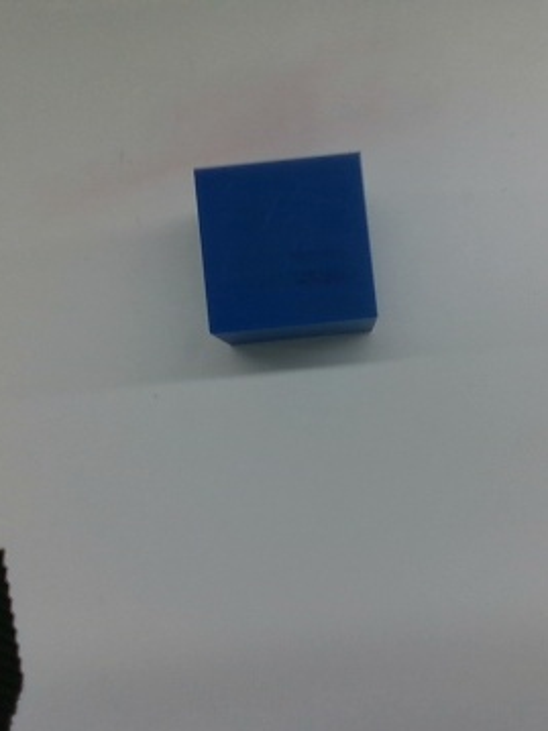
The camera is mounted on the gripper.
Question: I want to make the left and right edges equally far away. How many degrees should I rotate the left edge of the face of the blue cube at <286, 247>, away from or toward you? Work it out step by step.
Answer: Normal (right, down, forward): x=-0.04, y=-0.04, z=-1.00
Result: turn it 2 degrees toward me

